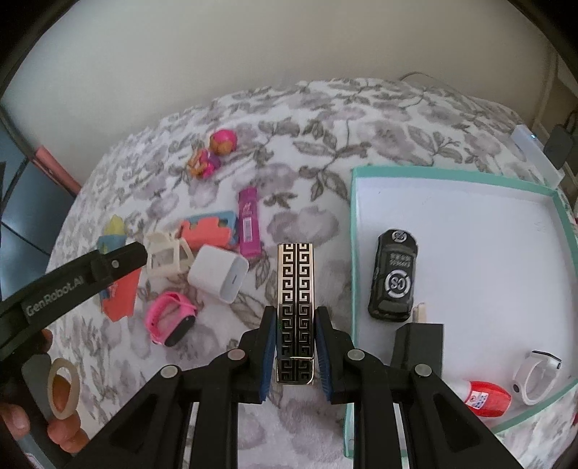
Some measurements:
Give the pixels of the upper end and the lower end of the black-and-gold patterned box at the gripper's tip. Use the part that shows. (295,242) and (295,385)
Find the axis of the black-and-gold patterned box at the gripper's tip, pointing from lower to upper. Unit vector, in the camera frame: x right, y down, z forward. x=0.01, y=-0.93, z=0.37
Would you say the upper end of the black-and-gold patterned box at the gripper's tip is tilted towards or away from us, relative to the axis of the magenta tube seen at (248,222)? towards
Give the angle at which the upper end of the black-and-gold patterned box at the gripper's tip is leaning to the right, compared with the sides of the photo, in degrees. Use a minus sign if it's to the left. 0
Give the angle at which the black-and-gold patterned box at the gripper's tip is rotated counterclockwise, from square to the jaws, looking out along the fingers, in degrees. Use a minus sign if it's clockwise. 0
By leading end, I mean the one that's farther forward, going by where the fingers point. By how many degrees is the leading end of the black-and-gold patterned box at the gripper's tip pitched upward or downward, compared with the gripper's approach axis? up by 59°
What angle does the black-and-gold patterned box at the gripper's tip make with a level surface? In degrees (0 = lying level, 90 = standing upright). 7°
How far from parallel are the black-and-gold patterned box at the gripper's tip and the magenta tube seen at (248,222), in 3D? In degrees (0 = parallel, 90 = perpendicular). 13°
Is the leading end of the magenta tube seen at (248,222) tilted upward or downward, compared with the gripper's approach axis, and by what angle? up by 49°
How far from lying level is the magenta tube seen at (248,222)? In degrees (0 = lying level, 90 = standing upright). 0°
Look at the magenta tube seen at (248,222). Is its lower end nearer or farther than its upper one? nearer
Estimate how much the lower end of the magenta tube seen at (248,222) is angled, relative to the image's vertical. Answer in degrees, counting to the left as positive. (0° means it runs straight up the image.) -3
